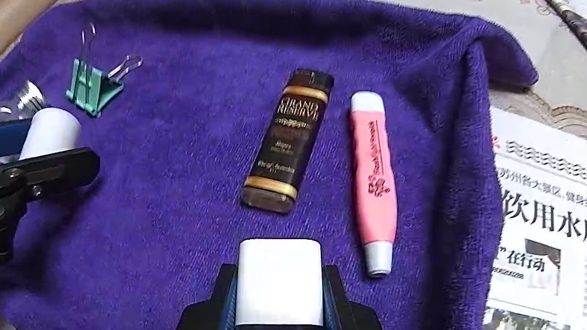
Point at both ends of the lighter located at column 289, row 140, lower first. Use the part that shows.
column 263, row 213 and column 314, row 68

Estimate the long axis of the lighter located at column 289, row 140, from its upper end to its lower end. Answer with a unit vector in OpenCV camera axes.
(-0.27, 0.81, -0.53)

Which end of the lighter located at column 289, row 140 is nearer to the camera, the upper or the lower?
the lower end

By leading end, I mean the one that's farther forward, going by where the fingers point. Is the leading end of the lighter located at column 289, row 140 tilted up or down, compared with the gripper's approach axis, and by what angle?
46° up

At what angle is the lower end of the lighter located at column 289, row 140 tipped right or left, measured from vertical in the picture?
19° left

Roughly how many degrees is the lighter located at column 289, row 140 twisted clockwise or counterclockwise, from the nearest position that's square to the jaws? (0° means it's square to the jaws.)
22° clockwise

